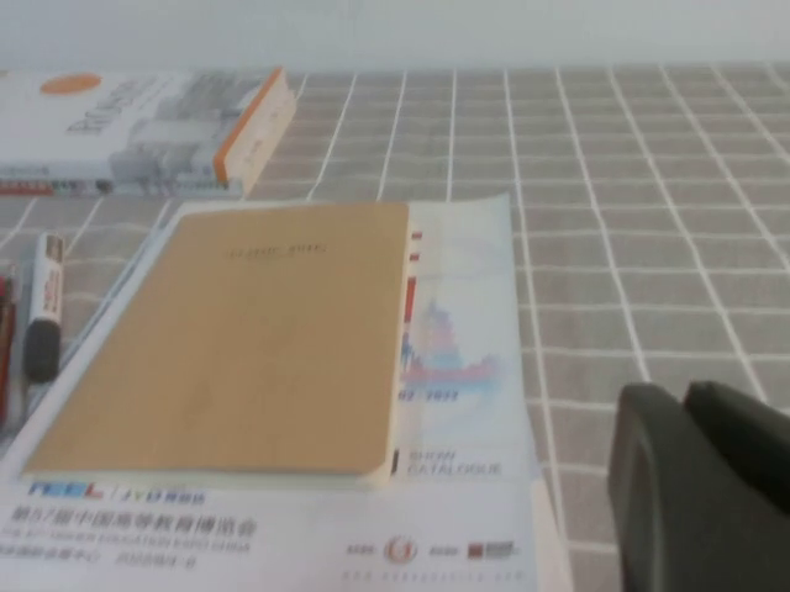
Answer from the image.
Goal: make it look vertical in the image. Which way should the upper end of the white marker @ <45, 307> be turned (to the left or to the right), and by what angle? turn it 4° to the left
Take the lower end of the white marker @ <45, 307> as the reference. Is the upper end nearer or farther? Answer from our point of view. farther
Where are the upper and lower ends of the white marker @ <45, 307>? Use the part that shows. <51, 233> and <40, 381>
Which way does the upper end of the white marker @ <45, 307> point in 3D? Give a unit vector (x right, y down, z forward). x=-0.32, y=-0.54, z=0.78
